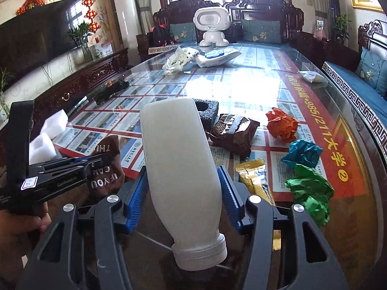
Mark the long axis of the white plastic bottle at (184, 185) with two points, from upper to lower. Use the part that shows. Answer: (165, 99) and (205, 269)
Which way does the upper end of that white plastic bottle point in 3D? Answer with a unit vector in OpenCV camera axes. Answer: (-0.24, -0.95, 0.20)
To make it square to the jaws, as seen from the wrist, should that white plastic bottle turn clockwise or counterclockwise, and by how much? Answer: turn it 15° clockwise
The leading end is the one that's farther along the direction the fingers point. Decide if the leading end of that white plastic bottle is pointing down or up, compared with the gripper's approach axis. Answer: up
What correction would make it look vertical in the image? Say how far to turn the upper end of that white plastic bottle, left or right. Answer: turn it 13° right
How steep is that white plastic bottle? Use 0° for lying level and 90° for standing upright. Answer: 34°
